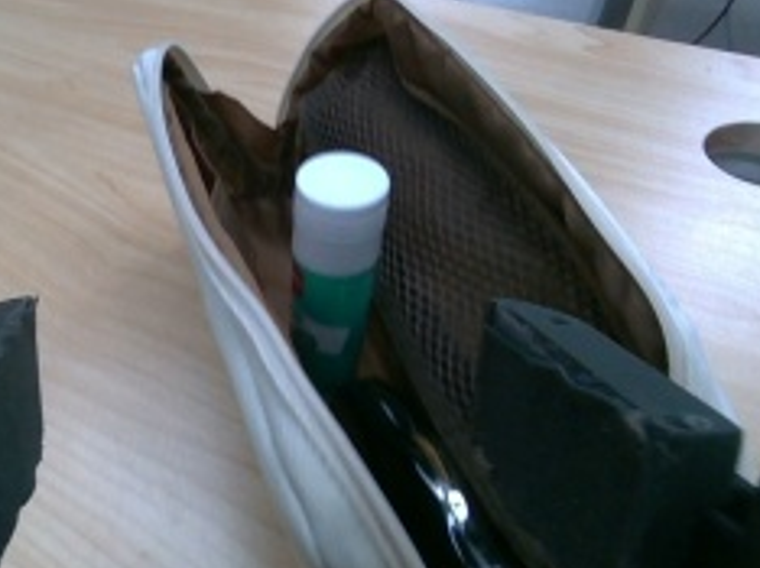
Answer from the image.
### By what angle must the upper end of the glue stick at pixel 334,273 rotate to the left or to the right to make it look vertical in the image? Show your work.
Ends: upper 346,153; lower 322,391
Result: turn it left by 6 degrees

